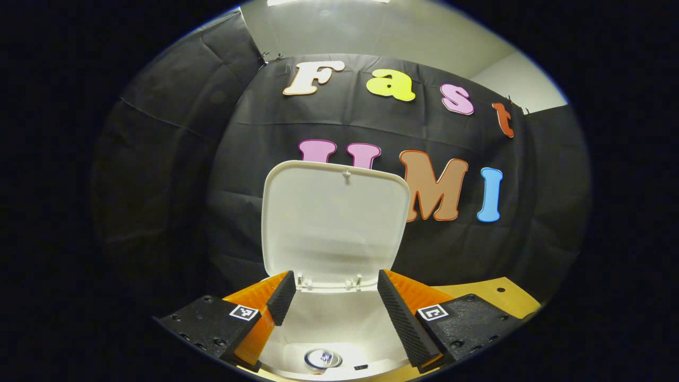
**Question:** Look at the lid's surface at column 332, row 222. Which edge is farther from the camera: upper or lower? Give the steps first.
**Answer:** Normal (right, down, forward): (0.19, 0.16, -0.97)
Result: Lower.

